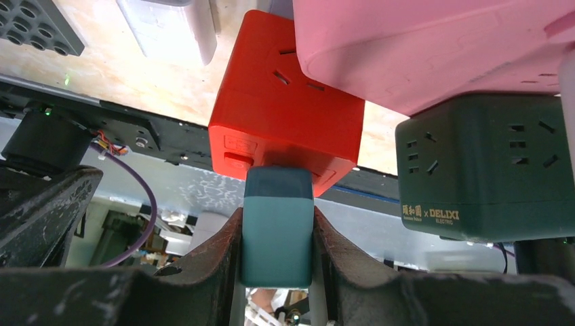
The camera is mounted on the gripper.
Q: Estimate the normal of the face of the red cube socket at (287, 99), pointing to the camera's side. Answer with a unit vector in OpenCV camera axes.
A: (0.24, -0.24, -0.94)
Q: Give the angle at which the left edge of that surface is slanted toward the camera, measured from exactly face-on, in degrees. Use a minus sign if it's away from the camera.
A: 16
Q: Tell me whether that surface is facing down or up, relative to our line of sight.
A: Up
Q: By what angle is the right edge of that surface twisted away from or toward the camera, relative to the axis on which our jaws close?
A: Away by 13 deg
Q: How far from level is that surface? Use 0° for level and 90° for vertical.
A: 84 deg
